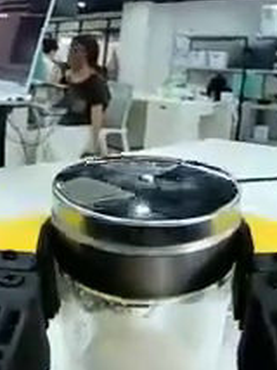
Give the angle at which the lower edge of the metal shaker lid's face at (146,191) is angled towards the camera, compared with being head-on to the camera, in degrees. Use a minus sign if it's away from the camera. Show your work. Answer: Normal (right, down, forward): (0.03, -0.90, -0.43)
Result: 64
